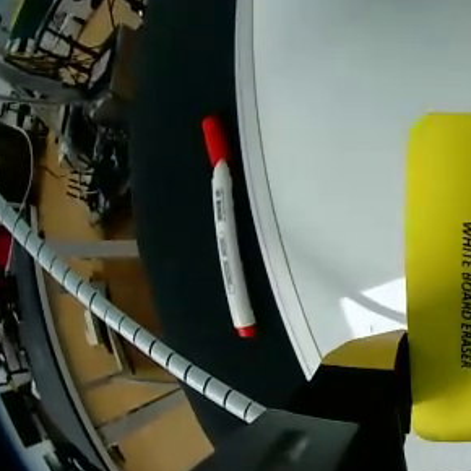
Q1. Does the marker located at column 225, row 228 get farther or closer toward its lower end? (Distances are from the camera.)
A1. Closer

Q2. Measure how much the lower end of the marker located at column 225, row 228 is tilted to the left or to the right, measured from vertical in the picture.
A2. Right by 8°

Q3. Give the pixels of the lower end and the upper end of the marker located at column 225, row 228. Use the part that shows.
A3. column 249, row 337 and column 219, row 116

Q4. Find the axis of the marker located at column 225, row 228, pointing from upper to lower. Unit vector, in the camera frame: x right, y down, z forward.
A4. [0.14, 0.98, -0.11]

